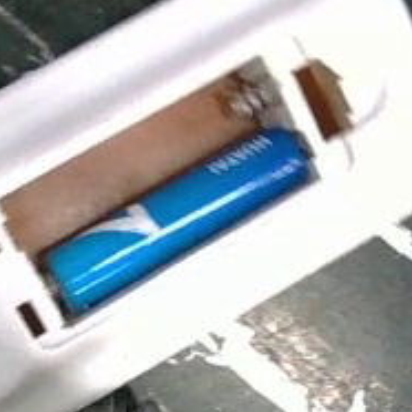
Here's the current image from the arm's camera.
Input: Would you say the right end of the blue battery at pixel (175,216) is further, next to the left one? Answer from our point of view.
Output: Yes.
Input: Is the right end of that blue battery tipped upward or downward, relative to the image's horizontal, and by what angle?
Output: Up by 32°.
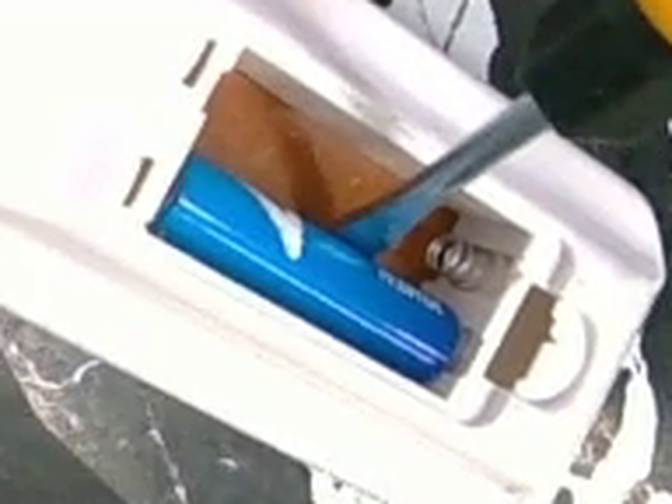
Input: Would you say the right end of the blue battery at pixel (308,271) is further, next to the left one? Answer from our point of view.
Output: Yes.
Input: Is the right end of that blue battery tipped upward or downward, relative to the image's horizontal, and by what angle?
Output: Down by 31°.
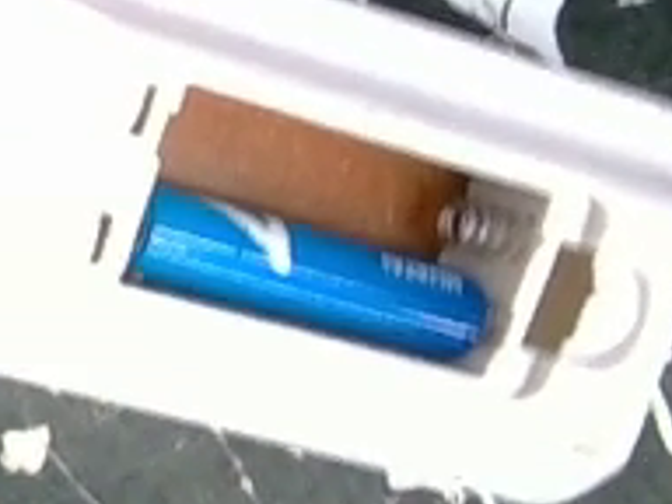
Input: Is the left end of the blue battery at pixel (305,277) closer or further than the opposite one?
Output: Closer.
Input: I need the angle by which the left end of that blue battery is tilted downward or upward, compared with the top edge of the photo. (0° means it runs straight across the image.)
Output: Up by 17°.
